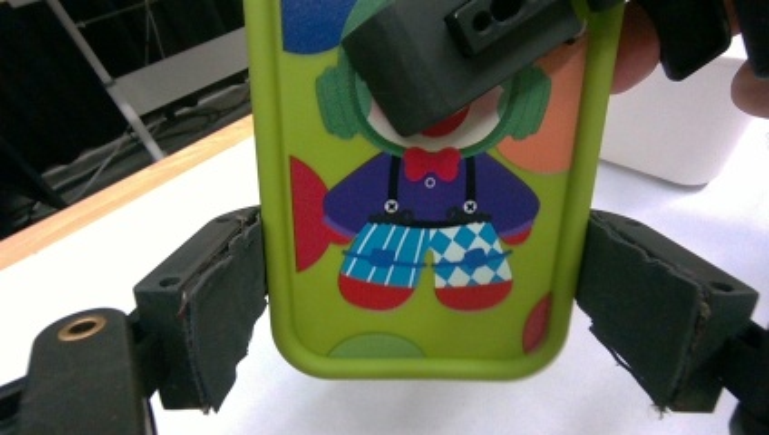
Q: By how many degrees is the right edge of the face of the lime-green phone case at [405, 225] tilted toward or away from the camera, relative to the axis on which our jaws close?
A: 1° toward
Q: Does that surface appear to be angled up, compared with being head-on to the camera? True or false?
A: False
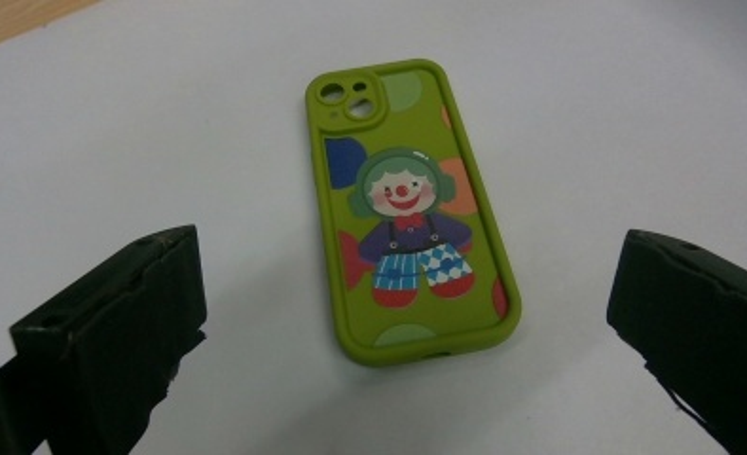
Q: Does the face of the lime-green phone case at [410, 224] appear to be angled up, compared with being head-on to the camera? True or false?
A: True
